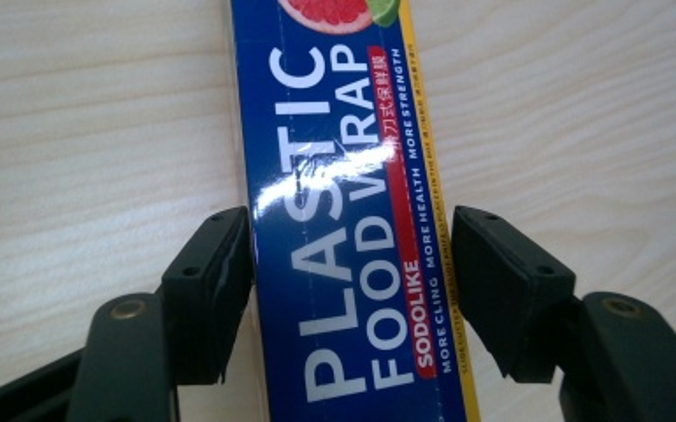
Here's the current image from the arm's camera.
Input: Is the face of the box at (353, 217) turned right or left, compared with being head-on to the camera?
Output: right
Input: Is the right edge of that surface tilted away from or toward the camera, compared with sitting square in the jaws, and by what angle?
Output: 11 deg away from the camera
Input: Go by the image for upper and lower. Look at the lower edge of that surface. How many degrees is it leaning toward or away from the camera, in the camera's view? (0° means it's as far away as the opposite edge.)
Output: 12 deg toward the camera
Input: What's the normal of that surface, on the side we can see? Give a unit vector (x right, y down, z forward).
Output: [0.24, -0.22, -0.94]
